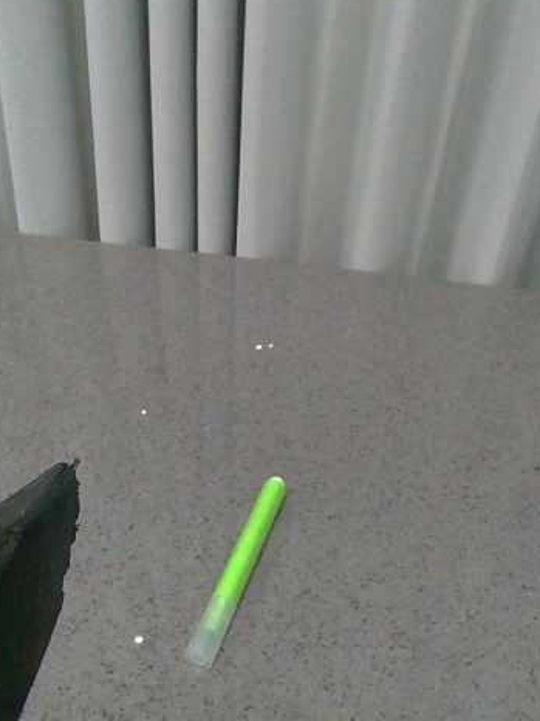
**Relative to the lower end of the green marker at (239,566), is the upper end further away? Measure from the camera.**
Yes

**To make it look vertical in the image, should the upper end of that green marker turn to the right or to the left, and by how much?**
Turn it to the left by 24 deg

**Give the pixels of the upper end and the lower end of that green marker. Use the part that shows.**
(279,477) and (196,664)

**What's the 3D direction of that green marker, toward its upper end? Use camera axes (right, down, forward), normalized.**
(0.33, -0.57, 0.76)

